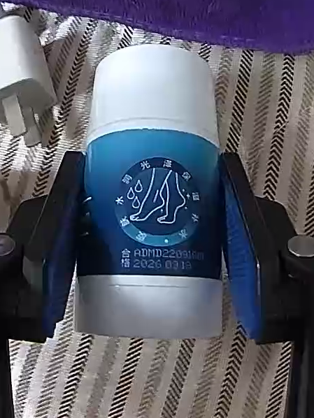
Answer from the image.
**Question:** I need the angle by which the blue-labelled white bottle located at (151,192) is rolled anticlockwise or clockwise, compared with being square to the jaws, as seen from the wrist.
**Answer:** 1 degree clockwise

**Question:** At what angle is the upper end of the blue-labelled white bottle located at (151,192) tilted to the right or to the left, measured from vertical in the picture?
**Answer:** 1 degree right

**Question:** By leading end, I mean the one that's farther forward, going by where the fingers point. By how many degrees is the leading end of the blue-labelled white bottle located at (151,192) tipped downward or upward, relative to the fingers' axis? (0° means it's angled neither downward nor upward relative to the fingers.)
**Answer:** 48 degrees up

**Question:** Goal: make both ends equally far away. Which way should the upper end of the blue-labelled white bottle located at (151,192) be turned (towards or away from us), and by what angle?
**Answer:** turn it 10 degrees towards us

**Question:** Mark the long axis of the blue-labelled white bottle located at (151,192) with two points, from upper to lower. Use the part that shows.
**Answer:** (153,44) and (149,337)

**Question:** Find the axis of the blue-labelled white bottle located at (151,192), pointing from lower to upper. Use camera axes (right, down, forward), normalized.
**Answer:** (0.01, -0.99, 0.12)

